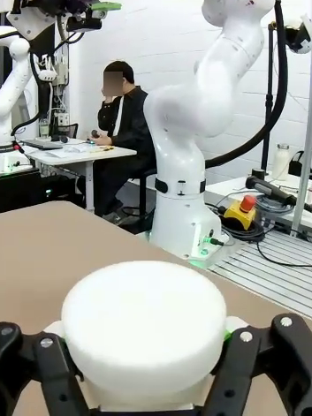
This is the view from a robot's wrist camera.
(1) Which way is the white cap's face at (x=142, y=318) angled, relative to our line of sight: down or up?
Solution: up
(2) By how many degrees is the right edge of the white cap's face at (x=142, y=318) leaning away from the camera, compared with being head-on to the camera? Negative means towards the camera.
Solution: -5
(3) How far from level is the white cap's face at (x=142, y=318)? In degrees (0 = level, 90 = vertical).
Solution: 7°
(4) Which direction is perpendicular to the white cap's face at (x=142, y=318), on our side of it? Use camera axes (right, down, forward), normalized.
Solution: [-0.04, -0.90, -0.43]
